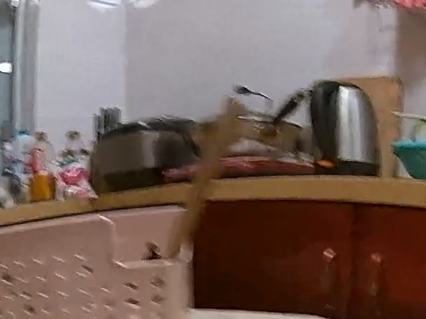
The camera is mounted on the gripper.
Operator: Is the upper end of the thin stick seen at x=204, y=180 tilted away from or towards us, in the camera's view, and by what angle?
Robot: Towards by 26°.
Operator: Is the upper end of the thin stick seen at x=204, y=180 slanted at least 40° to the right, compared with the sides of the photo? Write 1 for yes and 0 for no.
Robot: 0
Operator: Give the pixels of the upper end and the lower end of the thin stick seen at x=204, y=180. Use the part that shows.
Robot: x=238, y=100 and x=172, y=261
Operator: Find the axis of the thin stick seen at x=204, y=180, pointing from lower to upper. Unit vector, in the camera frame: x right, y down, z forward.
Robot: (0.34, -0.87, -0.37)
